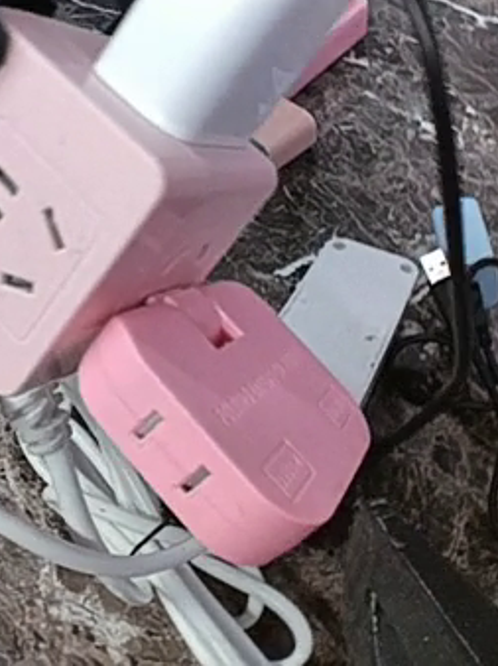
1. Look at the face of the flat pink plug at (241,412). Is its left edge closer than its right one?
Yes
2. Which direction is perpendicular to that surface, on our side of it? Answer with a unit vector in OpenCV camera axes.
[0.61, -0.64, -0.47]
